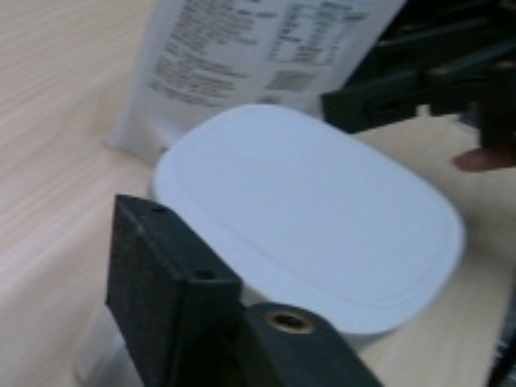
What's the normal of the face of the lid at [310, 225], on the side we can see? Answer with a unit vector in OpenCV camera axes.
(0.43, -0.71, -0.56)
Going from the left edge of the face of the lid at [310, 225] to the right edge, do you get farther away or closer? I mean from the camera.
farther away
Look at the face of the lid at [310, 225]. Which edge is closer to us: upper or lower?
the lower edge
